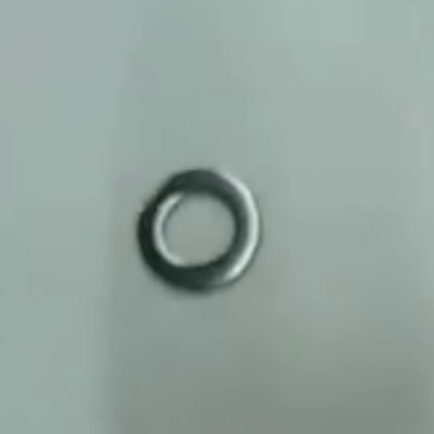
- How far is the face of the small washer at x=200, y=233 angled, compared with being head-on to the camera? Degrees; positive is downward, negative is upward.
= -20
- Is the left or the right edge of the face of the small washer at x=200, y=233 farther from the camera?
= The left edge
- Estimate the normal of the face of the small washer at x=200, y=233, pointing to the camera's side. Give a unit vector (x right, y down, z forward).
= [-0.21, -0.36, -0.91]
